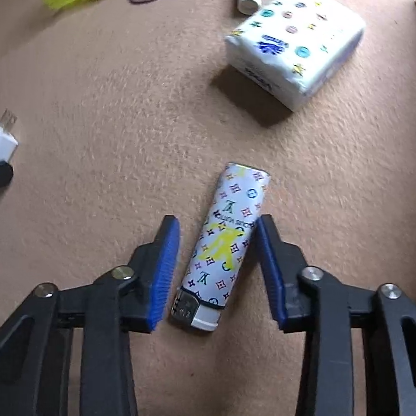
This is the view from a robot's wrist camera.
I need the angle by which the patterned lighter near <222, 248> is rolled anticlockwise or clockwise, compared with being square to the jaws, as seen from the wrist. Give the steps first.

Ends: upper <249, 165>; lower <192, 328>
Axis, lower to upper (right, down, forward): (0.33, -0.94, 0.10)
Fingers: (0.03, -0.45, 0.89)
Result: clockwise by 22 deg

